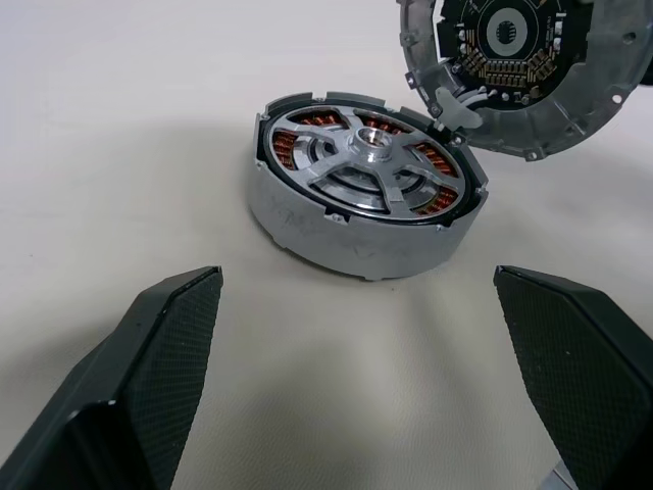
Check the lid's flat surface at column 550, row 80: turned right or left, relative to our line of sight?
Left
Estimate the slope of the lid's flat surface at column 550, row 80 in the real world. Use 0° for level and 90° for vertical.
85°
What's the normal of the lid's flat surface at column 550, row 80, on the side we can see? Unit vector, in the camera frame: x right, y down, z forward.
(-0.83, 0.34, -0.45)
